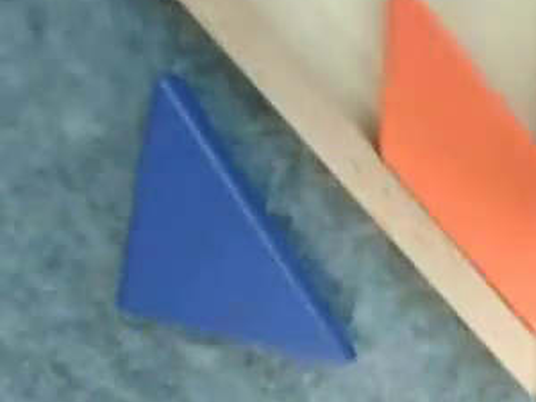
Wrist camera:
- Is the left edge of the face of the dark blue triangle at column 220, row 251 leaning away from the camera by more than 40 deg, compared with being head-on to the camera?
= no
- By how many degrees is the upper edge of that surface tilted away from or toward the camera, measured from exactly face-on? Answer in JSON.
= {"direction": "toward", "degrees": 8}
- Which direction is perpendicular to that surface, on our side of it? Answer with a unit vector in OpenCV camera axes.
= (-0.28, 0.07, -0.96)
